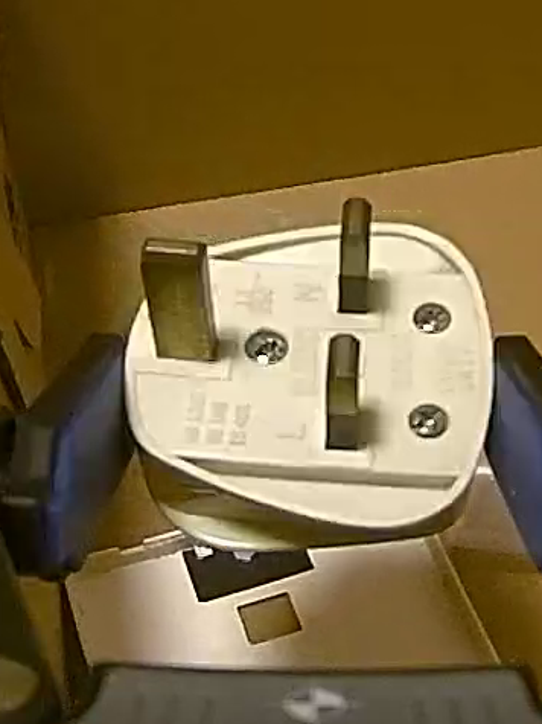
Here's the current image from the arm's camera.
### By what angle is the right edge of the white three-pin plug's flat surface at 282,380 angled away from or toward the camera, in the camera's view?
0°

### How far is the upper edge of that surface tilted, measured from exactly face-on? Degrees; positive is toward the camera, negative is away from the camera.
-26

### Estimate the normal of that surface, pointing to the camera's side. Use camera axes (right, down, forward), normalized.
x=-0.01, y=-0.45, z=-0.90

